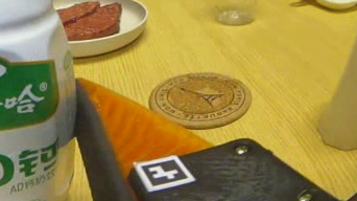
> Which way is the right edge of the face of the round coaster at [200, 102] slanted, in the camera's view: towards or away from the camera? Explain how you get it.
Normal (right, down, forward): [0.11, -0.77, -0.63]
Result: Away from the camera.
